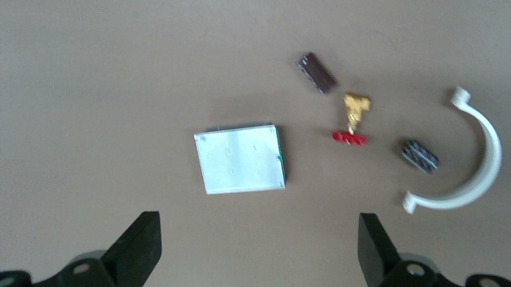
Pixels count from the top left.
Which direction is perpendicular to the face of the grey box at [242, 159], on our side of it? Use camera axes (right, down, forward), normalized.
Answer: [-0.23, 0.31, -0.92]
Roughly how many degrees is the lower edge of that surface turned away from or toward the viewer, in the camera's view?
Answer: away from the viewer by 21 degrees
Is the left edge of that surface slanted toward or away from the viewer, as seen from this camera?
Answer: away from the viewer
